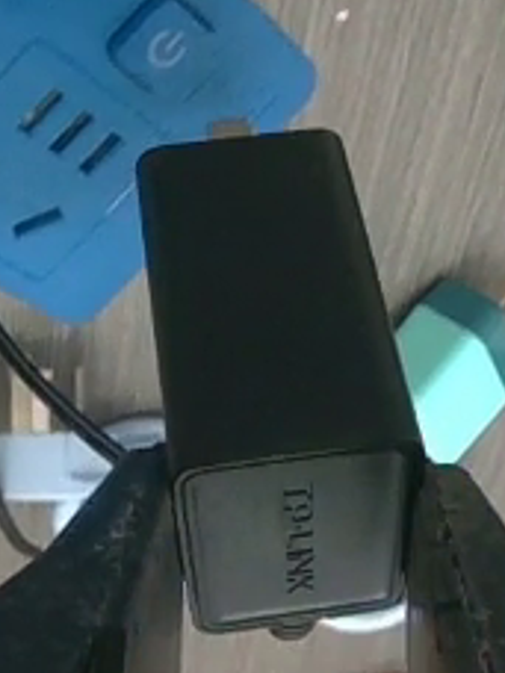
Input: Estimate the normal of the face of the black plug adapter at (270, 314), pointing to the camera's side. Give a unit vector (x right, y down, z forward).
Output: [-0.01, -0.66, -0.75]
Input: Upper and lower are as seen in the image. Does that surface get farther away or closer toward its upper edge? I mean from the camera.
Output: farther away
